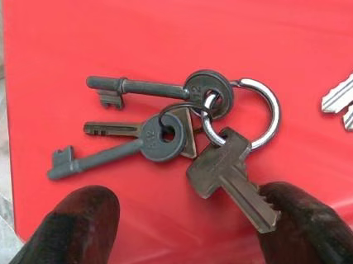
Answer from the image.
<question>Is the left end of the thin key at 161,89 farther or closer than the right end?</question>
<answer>Farther.</answer>
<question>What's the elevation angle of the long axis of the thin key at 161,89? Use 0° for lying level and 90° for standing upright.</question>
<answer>1°.</answer>
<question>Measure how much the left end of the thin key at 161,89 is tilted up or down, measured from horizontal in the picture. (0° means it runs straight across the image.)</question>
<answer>2° down.</answer>
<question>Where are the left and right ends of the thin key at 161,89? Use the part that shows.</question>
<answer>87,91 and 234,87</answer>
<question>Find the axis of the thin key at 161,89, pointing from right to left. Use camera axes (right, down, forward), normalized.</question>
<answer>[-0.89, -0.03, 0.45]</answer>
